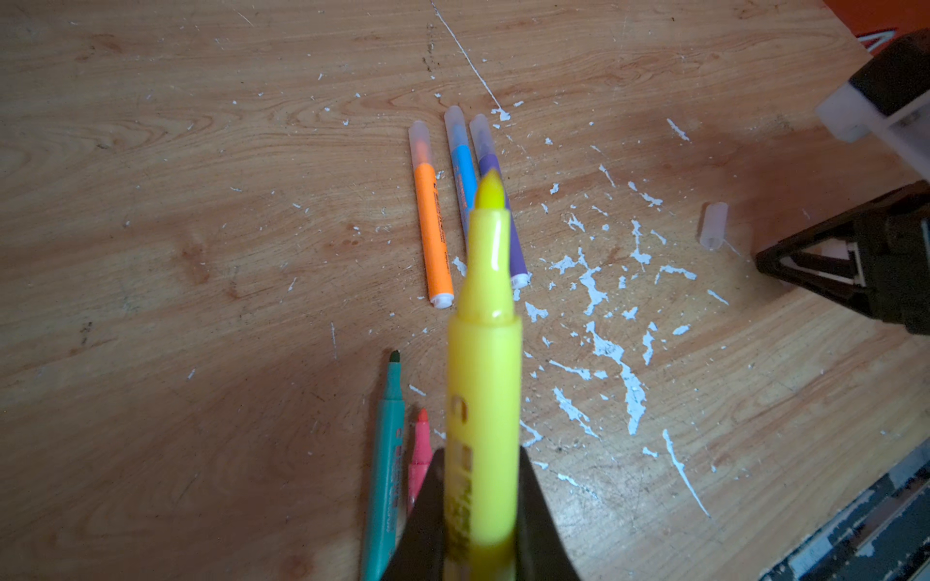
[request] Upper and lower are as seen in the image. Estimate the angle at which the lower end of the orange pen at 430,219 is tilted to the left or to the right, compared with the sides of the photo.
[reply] right by 8 degrees
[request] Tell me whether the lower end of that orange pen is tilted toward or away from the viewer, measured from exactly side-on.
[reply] toward
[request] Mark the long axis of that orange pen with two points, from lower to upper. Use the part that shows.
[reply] 443,308 and 416,120
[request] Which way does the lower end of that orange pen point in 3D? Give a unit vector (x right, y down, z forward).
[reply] x=0.17, y=0.94, z=-0.29
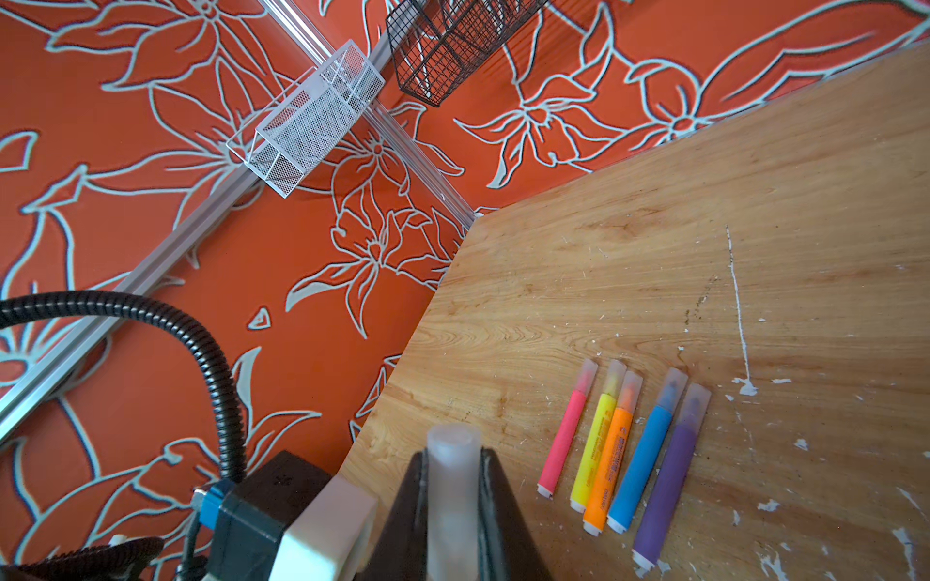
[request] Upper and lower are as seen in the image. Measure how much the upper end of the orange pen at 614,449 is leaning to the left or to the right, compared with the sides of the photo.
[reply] right by 15 degrees
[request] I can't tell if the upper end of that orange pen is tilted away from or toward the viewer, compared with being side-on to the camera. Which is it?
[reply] away
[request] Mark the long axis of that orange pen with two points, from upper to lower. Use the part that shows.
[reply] 635,372 and 590,534
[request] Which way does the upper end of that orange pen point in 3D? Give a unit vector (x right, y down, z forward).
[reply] x=0.46, y=-0.80, z=0.39
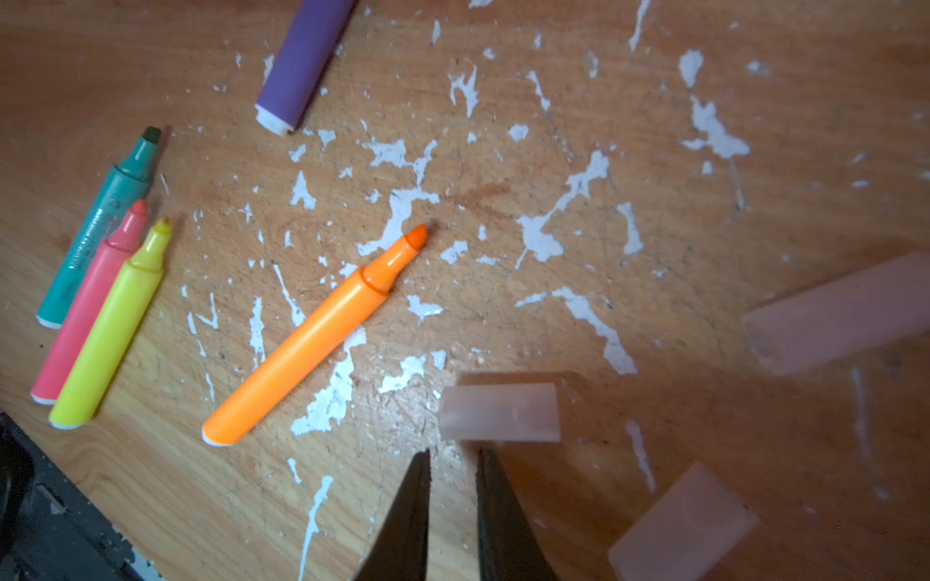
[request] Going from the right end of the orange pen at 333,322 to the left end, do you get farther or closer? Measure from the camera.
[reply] farther
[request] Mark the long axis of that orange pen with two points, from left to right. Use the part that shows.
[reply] 209,445 and 428,228
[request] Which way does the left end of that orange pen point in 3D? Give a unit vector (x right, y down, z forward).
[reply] x=-0.75, y=0.64, z=0.19
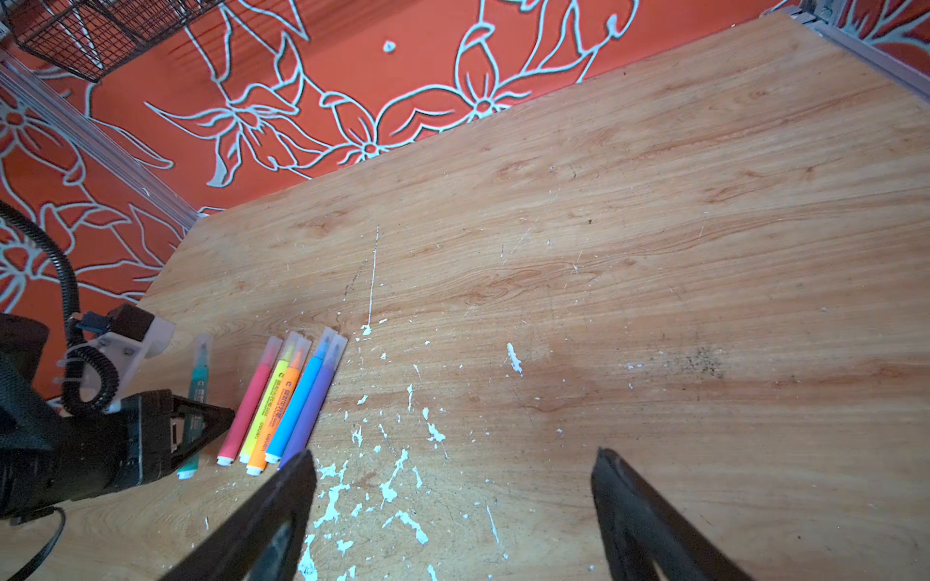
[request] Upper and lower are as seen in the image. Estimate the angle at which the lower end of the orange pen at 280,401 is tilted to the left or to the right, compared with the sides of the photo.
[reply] left by 23 degrees
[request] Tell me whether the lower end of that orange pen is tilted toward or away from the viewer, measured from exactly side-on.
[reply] toward
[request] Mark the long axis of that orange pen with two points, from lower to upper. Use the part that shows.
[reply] 249,475 and 306,338
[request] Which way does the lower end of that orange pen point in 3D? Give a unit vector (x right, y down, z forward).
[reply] x=-0.09, y=0.79, z=-0.60
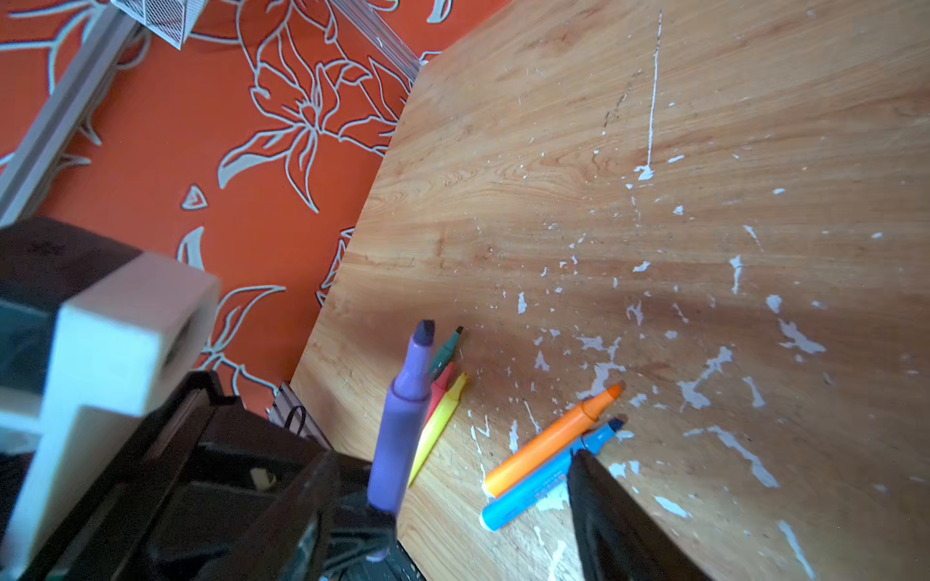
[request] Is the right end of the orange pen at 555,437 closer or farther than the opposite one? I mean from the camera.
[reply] closer
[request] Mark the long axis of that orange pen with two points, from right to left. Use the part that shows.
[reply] 624,383 and 486,492
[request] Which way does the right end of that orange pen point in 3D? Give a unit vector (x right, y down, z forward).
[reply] x=0.68, y=-0.68, z=-0.29
